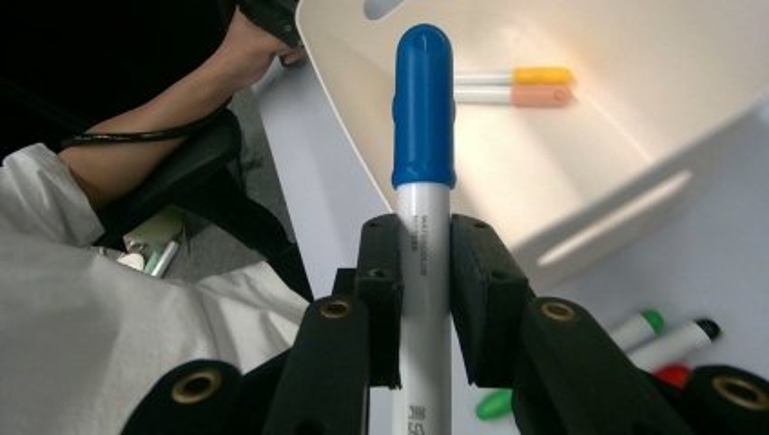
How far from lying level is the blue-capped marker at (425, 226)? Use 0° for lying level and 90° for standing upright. 8 deg
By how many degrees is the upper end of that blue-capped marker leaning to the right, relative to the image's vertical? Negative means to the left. -1
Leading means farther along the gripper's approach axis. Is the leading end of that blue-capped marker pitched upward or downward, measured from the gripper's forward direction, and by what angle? up by 64 deg
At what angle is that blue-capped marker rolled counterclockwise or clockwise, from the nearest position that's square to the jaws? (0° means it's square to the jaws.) 0 deg
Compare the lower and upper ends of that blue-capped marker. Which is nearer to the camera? lower
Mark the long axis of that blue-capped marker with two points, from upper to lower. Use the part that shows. (422, 24) and (427, 433)
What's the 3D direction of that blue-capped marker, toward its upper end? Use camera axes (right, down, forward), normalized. x=0.00, y=-0.99, z=0.14
